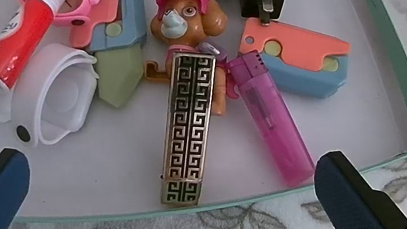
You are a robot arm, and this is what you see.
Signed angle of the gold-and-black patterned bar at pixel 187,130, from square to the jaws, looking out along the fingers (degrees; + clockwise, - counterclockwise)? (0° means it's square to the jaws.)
7
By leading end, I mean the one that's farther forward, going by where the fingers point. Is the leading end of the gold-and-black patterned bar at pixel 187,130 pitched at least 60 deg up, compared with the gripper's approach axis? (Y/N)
Y
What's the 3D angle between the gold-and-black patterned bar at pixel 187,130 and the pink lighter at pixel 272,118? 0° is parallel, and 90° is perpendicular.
34 deg.
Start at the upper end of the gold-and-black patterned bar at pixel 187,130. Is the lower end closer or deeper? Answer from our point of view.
Deeper.
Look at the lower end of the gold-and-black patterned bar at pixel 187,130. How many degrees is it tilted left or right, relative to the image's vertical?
Left by 7 deg.
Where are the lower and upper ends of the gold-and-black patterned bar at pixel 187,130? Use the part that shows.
177,206 and 196,52
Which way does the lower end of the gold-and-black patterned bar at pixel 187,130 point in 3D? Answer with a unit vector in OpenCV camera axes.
x=-0.12, y=0.98, z=0.13
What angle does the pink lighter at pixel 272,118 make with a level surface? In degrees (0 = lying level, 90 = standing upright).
18 deg.
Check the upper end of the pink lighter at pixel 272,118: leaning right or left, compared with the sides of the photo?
Left.
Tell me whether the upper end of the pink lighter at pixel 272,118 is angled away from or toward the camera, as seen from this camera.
Toward.
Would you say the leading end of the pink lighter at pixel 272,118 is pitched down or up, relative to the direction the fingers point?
Up.
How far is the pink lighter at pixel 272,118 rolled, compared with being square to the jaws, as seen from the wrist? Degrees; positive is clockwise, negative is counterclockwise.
-29
